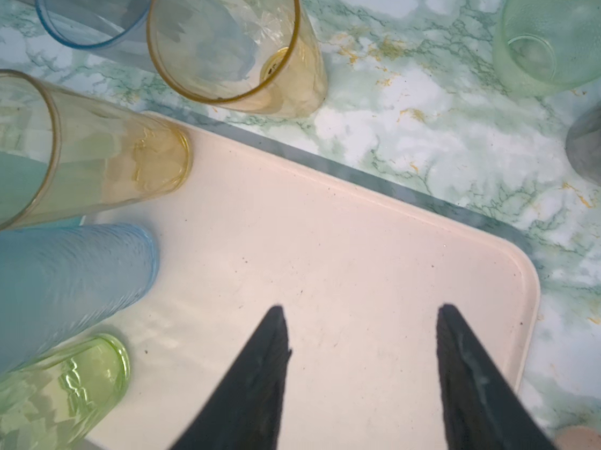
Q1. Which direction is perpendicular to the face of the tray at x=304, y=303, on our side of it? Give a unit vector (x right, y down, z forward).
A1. [-0.28, 0.10, -0.96]

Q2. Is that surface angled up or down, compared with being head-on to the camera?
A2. down

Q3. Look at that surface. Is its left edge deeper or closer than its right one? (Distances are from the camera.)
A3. deeper

